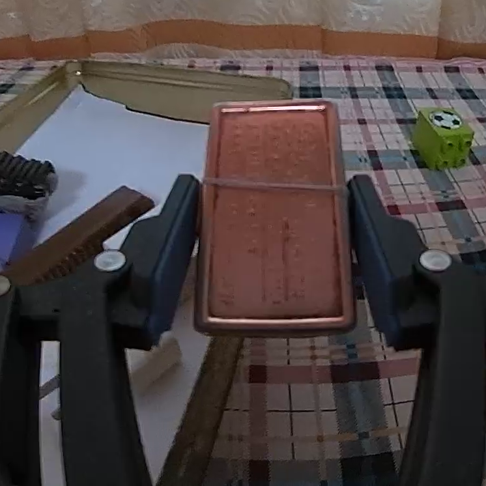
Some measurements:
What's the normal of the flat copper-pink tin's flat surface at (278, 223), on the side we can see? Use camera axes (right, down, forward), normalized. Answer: [-0.10, -0.31, -0.95]
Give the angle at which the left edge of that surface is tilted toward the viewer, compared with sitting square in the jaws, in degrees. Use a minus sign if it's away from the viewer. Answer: -3
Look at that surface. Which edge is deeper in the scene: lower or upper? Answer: upper
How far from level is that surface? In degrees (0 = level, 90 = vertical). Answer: 23°
